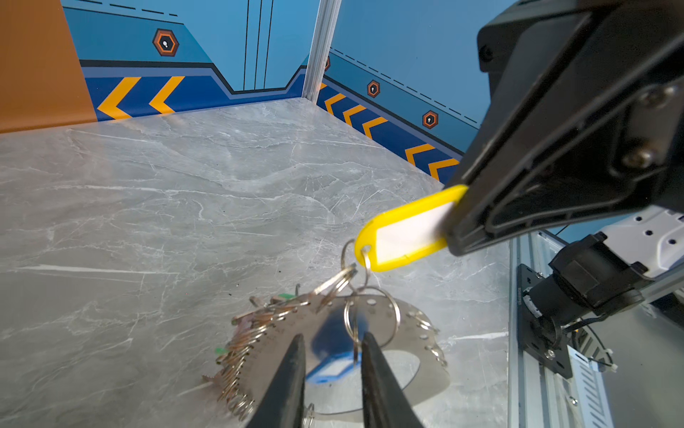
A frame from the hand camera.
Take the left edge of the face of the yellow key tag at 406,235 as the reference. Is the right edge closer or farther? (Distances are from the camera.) Farther.
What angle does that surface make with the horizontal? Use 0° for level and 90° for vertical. 71 deg.
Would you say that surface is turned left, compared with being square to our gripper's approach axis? No.
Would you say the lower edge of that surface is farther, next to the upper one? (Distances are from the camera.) Yes.
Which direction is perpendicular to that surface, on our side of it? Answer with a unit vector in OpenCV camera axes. x=0.38, y=0.42, z=-0.82
